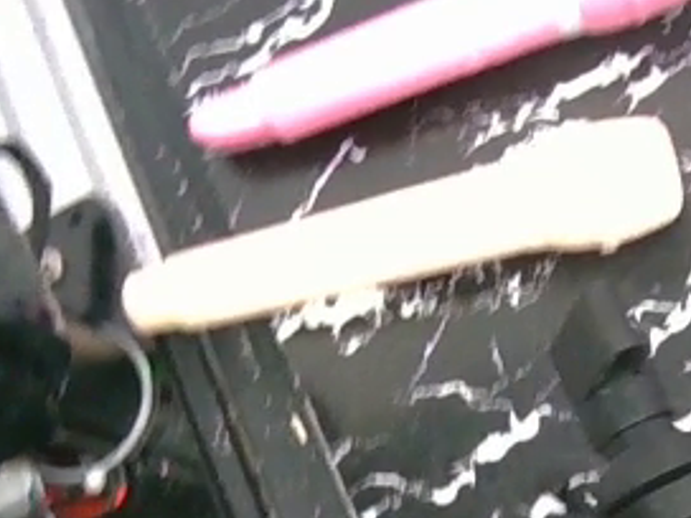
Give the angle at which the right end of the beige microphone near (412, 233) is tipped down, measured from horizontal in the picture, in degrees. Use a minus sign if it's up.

-15

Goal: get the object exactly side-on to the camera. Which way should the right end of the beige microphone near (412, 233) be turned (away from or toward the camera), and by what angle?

Turn it 22 degrees away from the camera

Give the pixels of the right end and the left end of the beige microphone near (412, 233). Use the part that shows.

(678, 163) and (124, 311)

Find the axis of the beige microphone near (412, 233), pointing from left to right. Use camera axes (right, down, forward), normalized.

x=0.87, y=-0.26, z=-0.41

